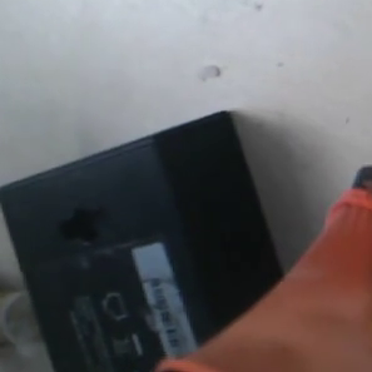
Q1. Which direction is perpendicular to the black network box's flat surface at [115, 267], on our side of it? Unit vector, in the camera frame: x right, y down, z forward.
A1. (-0.66, 0.30, -0.69)

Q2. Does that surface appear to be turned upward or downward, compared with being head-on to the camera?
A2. Down

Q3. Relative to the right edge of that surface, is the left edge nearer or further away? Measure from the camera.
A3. Further away

